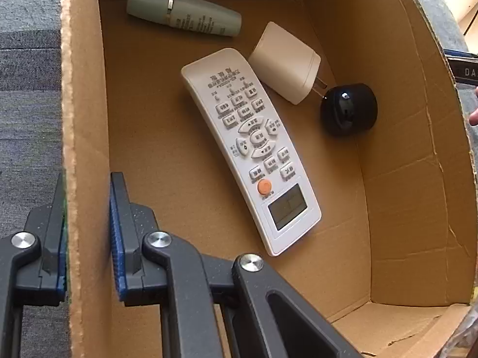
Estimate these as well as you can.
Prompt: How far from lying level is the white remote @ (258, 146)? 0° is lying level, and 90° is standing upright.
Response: 6°

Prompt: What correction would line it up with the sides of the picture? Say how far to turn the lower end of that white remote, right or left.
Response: turn it left by 24°

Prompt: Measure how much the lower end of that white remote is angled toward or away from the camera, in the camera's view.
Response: away from the camera by 4°

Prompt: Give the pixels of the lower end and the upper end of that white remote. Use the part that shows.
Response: (296, 246) and (209, 51)

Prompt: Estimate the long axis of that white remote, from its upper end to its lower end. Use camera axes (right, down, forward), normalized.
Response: (0.42, 0.90, 0.13)

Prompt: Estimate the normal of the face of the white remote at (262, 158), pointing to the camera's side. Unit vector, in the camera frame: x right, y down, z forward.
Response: (0.45, -0.08, -0.89)

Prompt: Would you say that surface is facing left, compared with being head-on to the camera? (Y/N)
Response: N

